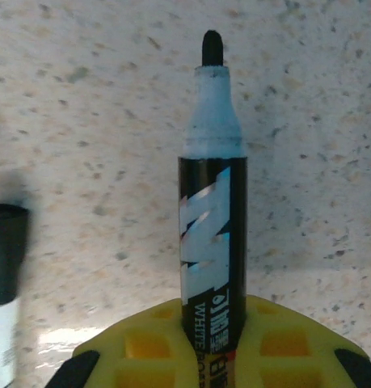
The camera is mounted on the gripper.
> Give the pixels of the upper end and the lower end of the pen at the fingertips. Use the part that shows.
column 214, row 31 and column 210, row 387
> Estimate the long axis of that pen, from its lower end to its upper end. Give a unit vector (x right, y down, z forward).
x=0.00, y=-1.00, z=-0.10
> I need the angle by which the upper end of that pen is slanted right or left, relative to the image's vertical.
right by 1 degree
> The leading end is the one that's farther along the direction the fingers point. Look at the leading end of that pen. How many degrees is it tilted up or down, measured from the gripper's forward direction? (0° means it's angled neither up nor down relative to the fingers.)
up by 70 degrees
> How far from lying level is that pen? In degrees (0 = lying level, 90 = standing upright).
5 degrees
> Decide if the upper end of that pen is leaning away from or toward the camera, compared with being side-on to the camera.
toward
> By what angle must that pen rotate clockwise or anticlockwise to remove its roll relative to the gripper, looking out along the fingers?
turn it anticlockwise by 1 degree
